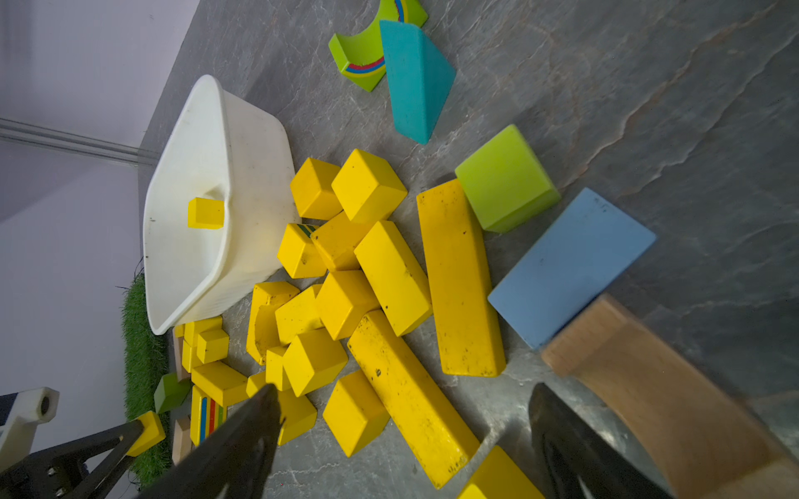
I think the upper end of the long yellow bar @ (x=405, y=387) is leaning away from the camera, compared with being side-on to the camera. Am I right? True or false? true
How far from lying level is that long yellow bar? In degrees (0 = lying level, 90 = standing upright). 2°
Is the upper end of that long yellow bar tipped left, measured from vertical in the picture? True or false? true
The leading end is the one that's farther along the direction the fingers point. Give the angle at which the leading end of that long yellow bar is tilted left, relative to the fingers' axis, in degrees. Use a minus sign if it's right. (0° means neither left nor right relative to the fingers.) 42
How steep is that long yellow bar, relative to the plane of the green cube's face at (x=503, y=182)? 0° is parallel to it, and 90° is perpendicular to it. 0°
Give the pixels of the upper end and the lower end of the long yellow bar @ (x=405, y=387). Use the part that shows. (x=359, y=320) and (x=462, y=469)
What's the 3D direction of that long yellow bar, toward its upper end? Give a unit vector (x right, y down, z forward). [-0.62, -0.64, 0.45]
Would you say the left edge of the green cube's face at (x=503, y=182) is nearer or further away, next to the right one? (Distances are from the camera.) further away
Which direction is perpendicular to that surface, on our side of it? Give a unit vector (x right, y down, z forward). [-0.60, 0.01, -0.80]
